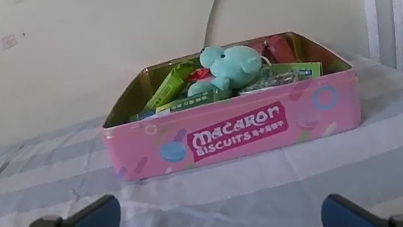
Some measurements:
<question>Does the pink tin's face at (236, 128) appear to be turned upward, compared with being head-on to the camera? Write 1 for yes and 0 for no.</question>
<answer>0</answer>
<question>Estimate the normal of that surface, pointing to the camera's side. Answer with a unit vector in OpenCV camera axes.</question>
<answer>[-0.01, 0.38, -0.93]</answer>
